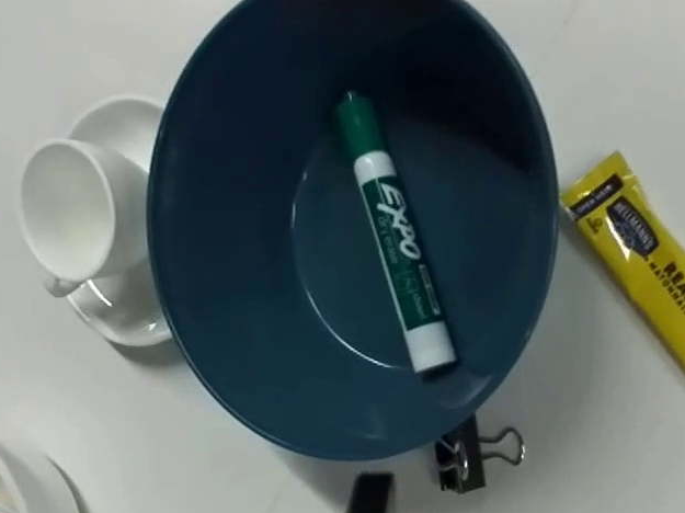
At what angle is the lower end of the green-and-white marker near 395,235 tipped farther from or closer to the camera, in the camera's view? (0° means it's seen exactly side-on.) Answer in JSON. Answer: {"direction": "closer", "degrees": 14}
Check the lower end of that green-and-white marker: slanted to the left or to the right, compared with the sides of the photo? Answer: right
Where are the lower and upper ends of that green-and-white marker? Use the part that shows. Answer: 438,368 and 349,92
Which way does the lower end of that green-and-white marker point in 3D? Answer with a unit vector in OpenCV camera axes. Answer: [0.29, 0.93, -0.23]
